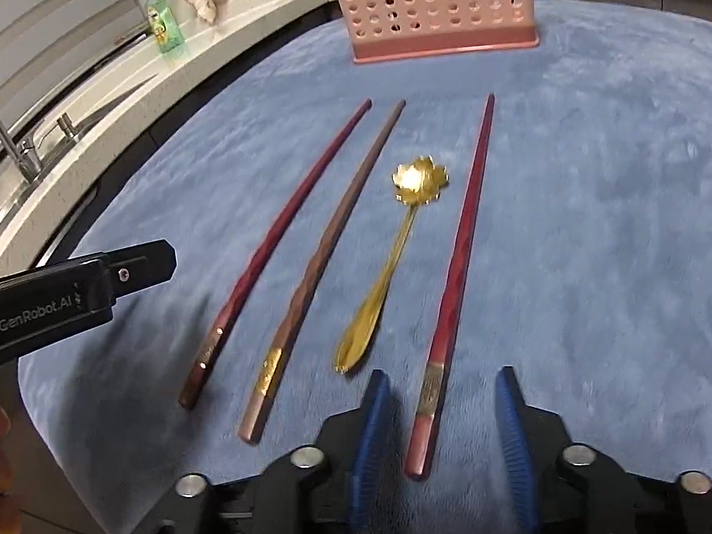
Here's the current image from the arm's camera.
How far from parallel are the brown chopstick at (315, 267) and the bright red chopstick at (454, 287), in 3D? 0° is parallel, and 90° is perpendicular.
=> 0 degrees
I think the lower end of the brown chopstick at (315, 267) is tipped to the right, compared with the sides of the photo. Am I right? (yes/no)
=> no
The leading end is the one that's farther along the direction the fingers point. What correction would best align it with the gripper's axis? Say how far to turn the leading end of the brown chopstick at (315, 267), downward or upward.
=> turn it 39 degrees downward
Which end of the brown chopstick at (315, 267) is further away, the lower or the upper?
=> the upper end
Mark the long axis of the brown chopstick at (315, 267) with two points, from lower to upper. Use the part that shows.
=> (245, 441) and (404, 100)
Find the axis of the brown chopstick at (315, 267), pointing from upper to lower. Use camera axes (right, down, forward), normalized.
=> x=-0.31, y=0.76, z=-0.57
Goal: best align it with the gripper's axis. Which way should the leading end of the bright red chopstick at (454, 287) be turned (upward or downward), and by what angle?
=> turn it 38 degrees downward
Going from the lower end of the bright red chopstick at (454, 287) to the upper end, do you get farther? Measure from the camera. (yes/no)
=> yes
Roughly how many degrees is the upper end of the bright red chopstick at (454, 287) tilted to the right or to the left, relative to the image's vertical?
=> 11 degrees to the right
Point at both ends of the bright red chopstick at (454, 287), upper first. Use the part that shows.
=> (492, 94) and (414, 479)
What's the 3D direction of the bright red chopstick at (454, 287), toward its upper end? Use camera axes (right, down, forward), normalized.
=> x=0.30, y=-0.76, z=0.57
